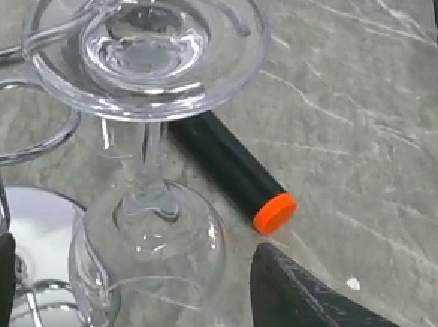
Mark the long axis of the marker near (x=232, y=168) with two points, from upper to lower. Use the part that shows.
(x=179, y=114) and (x=285, y=223)
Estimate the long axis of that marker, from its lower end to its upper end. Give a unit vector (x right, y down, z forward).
(-0.62, -0.65, 0.44)
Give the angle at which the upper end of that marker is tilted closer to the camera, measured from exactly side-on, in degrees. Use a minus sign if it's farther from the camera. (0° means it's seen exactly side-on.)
-25
